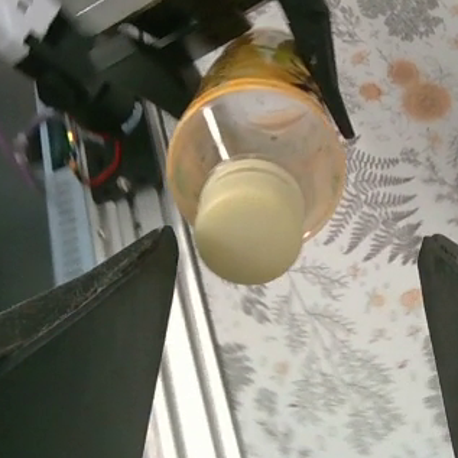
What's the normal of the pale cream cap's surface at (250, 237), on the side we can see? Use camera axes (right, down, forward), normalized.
(-0.09, 0.40, -0.91)

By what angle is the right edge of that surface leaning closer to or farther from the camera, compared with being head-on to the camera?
4° closer to the camera.

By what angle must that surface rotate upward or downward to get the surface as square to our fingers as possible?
Turn it 32° downward.

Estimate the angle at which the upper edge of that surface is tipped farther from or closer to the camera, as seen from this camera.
24° closer to the camera.

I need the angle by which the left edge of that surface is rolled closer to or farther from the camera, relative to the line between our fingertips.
2° closer to the camera.

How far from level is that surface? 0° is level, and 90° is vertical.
47°.

